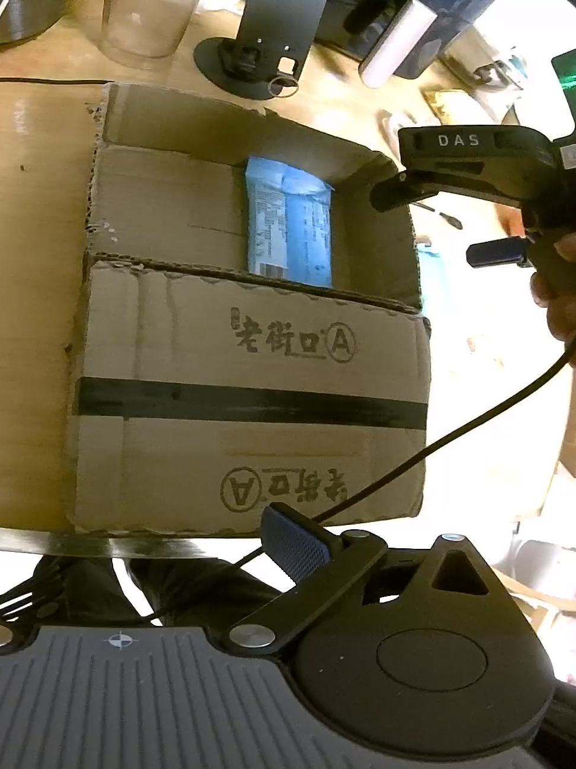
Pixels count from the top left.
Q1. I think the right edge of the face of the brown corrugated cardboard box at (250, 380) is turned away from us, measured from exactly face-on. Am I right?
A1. yes

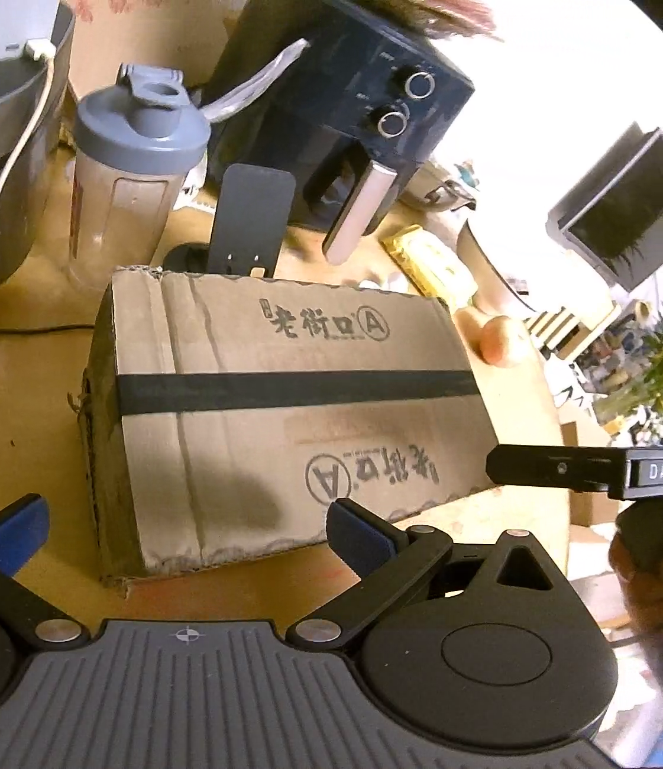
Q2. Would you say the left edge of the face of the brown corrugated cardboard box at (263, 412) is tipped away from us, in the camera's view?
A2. no

